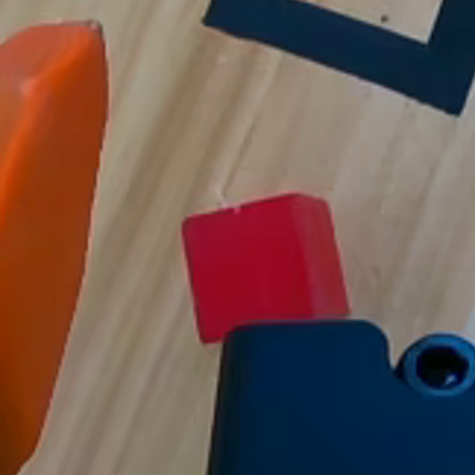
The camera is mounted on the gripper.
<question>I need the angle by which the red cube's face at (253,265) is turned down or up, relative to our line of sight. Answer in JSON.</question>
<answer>{"direction": "none", "degrees": 0}</answer>
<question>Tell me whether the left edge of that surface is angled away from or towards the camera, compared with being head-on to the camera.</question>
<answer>away</answer>
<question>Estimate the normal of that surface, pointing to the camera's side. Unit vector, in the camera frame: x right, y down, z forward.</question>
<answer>(-0.35, -0.02, -0.94)</answer>
